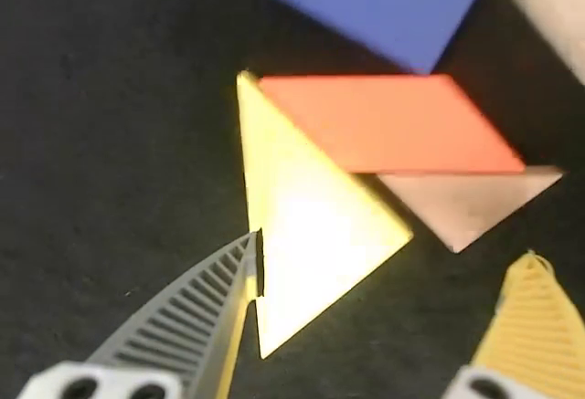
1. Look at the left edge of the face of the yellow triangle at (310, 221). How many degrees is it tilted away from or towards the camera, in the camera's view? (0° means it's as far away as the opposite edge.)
3° towards
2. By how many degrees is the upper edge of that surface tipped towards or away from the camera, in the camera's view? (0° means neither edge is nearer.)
21° towards
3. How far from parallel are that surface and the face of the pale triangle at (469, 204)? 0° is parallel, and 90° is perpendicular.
13°
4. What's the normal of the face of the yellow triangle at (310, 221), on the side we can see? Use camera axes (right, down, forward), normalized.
x=0.01, y=0.31, z=-0.95
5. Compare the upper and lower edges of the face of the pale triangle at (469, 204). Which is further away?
Lower
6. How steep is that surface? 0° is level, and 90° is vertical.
6°
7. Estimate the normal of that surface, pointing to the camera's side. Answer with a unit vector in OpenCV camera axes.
x=-0.15, y=0.47, z=-0.87
